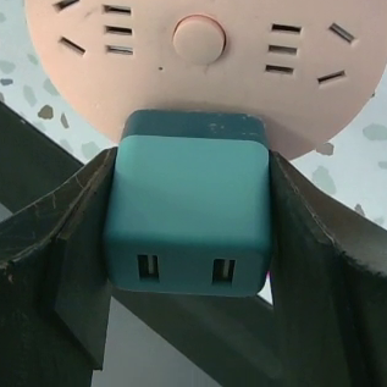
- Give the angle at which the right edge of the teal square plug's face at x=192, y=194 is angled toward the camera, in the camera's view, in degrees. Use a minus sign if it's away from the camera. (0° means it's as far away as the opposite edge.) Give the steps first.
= Normal (right, down, forward): (0.00, -0.48, -0.88)
Result: 0
